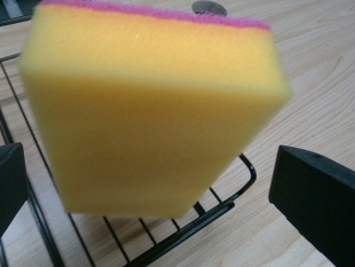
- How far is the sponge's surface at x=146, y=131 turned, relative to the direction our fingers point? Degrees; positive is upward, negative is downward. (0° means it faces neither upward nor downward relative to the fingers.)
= -38
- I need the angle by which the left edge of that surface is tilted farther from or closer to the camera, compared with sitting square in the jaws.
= farther by 3 degrees
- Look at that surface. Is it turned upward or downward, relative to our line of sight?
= down
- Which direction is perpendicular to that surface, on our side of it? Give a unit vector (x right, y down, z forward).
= (0.08, 0.81, -0.58)
